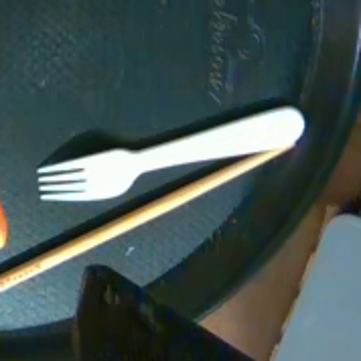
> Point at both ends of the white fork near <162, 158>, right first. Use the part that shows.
<304, 120> and <39, 191>
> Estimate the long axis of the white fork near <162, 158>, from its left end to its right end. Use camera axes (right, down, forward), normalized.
x=0.79, y=-0.26, z=0.55
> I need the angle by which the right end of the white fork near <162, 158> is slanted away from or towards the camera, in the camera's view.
away from the camera by 34 deg
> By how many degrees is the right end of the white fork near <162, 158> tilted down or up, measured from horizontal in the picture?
up by 15 deg
